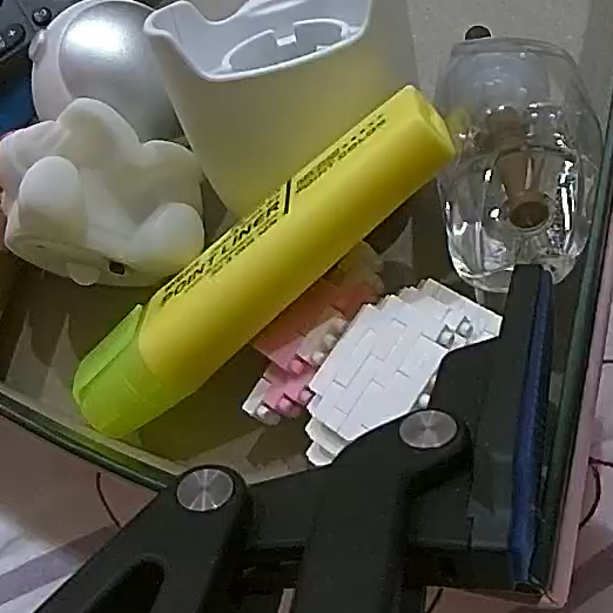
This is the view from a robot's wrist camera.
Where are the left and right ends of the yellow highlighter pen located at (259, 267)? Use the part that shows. (88, 423) and (438, 114)
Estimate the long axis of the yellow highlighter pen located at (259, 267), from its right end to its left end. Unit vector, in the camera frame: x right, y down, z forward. (-0.71, 0.59, 0.40)
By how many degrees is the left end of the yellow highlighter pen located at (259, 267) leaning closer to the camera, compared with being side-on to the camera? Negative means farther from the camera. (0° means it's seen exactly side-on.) -27
